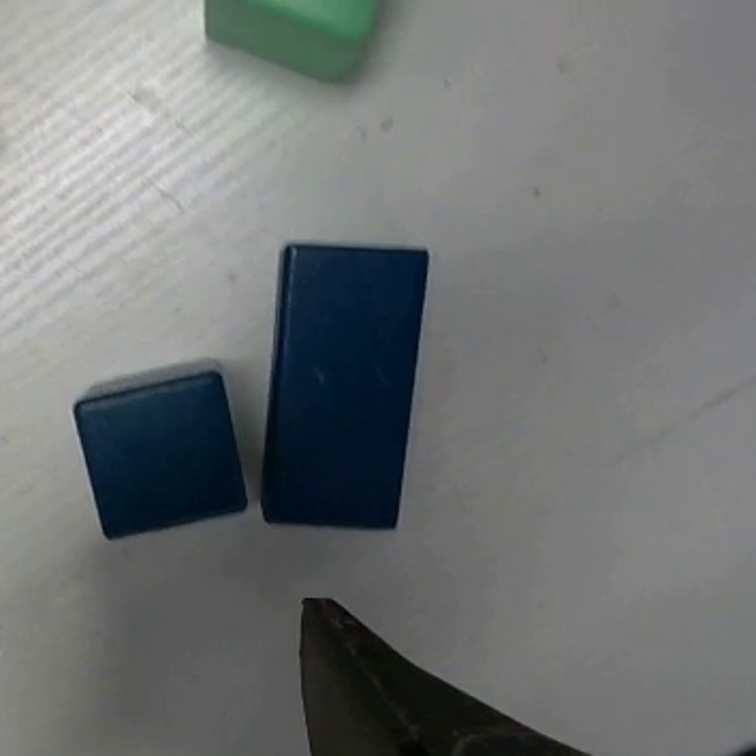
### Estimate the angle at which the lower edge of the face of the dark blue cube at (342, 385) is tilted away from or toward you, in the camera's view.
Away from me by 7°

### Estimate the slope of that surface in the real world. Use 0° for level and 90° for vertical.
1°

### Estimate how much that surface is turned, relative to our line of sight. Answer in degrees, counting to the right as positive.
8

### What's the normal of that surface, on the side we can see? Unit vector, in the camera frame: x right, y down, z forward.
x=0.18, y=0.12, z=-0.98

